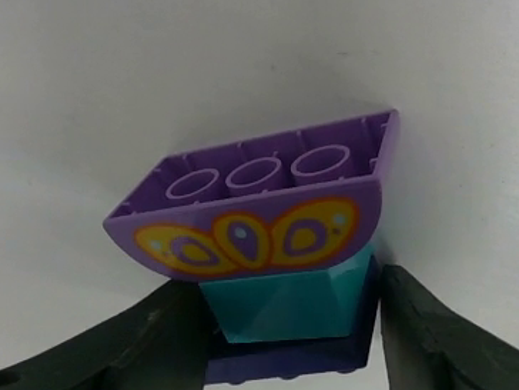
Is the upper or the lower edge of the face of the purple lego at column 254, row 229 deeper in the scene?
The lower edge
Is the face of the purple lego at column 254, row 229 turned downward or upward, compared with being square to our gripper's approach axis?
Upward
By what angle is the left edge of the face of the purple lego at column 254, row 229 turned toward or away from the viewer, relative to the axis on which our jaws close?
9 deg away from the viewer
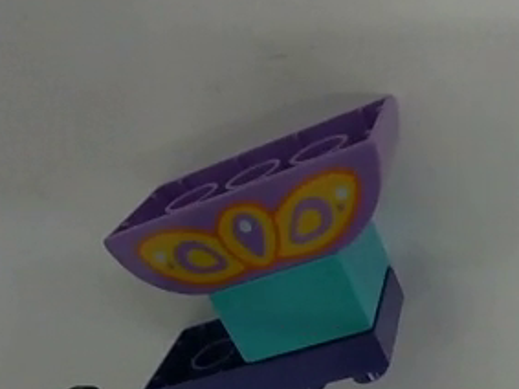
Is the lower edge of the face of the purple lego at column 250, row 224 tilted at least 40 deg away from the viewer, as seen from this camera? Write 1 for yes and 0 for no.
0
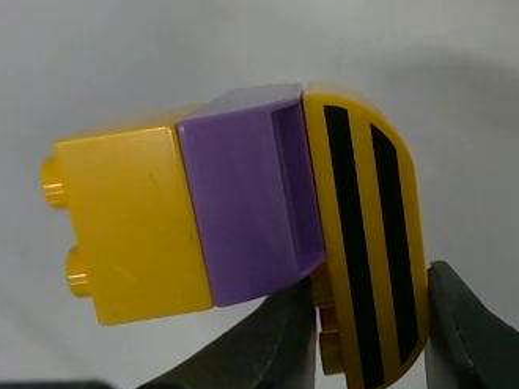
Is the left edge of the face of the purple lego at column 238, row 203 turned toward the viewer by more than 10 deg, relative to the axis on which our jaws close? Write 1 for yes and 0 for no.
1
